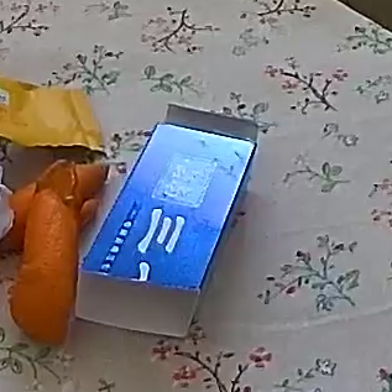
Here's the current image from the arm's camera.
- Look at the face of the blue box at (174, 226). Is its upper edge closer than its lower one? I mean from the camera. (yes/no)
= no
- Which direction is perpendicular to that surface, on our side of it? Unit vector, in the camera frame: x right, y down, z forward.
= x=-0.06, y=-0.68, z=-0.73
